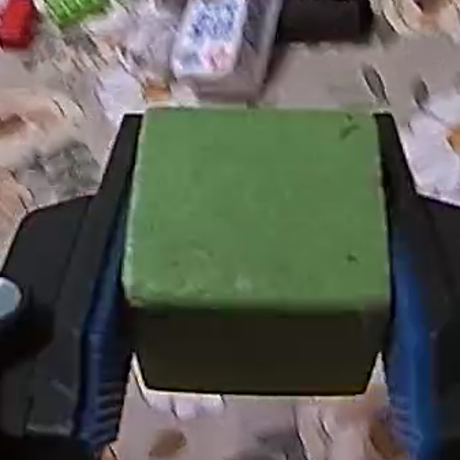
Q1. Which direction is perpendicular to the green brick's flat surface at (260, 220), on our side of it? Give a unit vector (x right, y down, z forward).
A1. [0.02, -0.49, -0.87]

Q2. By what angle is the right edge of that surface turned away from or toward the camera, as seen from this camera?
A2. Away by 3 degrees

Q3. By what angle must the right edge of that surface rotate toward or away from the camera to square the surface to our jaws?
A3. Turn it toward the camera by 2 degrees

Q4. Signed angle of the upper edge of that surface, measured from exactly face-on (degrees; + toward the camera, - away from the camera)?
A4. -30

